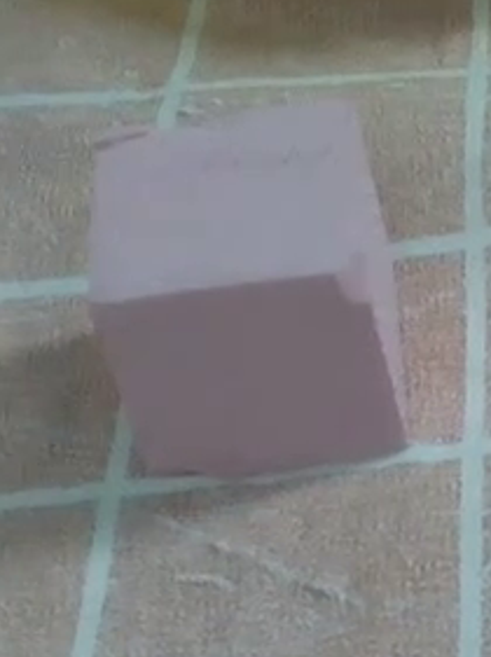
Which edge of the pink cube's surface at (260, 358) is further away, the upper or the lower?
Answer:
The lower edge.
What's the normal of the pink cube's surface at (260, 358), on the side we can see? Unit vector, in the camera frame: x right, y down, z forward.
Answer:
[-0.03, 0.69, -0.72]
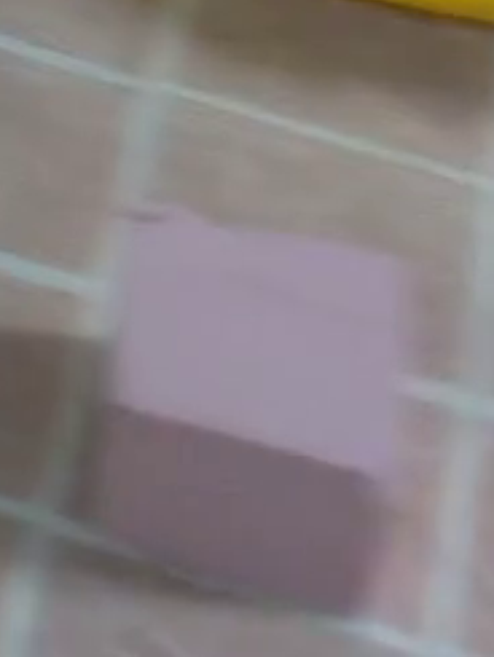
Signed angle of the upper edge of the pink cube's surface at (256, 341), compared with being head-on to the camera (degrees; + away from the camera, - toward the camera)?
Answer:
37
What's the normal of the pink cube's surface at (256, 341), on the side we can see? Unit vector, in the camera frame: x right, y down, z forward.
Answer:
[0.15, -0.59, -0.79]
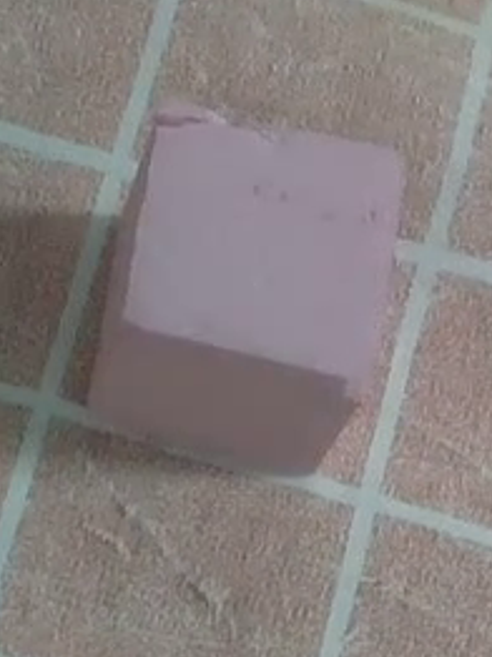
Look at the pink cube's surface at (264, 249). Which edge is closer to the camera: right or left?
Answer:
The left edge.
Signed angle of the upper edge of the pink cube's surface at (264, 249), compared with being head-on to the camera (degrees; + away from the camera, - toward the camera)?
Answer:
28
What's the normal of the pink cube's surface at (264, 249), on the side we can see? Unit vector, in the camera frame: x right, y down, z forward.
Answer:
[0.23, -0.42, -0.88]
